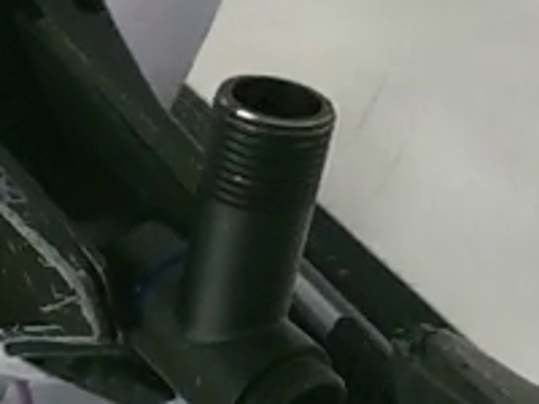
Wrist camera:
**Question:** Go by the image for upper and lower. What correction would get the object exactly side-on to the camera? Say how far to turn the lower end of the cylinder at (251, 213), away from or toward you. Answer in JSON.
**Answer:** {"turn": "toward", "degrees": 25}

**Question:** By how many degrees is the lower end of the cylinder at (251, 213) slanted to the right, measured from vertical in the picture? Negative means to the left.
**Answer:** -12

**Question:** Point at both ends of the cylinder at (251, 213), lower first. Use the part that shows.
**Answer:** (222, 346) and (280, 79)

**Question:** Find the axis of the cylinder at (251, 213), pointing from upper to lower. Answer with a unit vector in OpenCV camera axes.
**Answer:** (-0.20, 0.89, 0.41)

